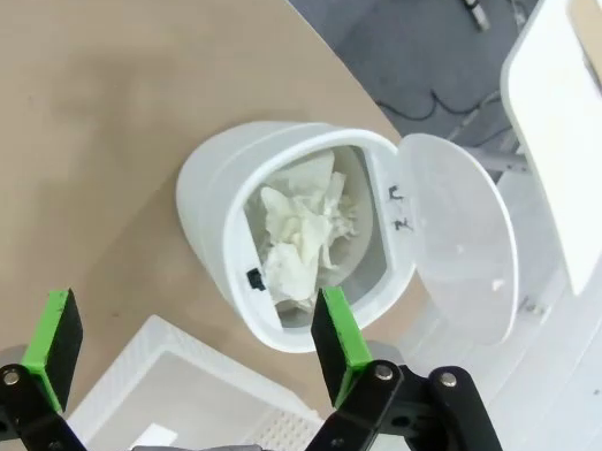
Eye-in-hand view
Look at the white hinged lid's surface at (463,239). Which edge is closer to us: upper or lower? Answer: The upper edge
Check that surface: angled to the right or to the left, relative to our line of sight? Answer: Left
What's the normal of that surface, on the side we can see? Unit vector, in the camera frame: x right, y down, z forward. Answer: x=-0.95, y=0.29, z=-0.10
